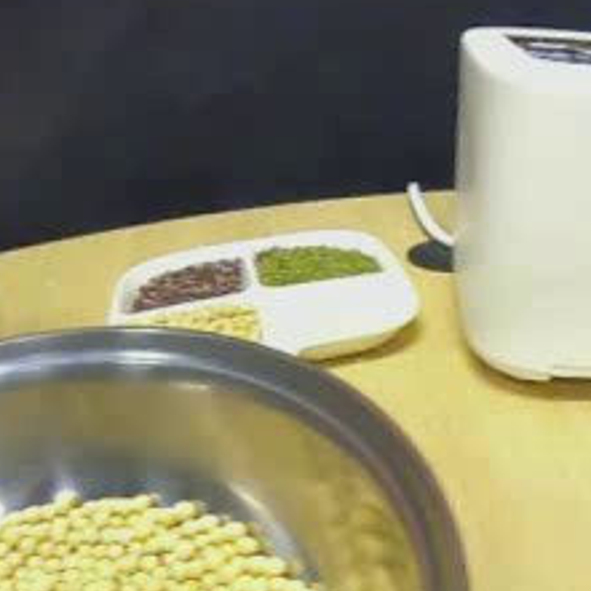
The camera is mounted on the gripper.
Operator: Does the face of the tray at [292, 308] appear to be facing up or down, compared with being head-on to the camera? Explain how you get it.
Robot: Normal (right, down, forward): x=-0.16, y=-0.90, z=-0.41
Result: Up.
